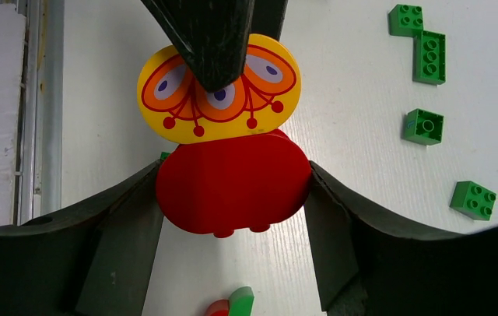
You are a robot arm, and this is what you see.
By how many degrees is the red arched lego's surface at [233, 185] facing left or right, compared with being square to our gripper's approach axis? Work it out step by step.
Normal (right, down, forward): x=0.06, y=0.28, z=-0.96
Fingers: x=0.01, y=-0.82, z=0.57
Result: 5° right

